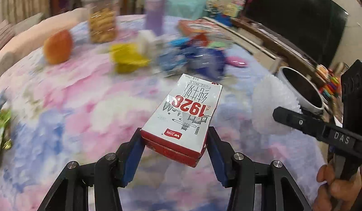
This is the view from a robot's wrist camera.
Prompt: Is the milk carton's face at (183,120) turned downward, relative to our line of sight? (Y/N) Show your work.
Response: Normal (right, down, forward): [0.06, -0.67, -0.74]
Result: N

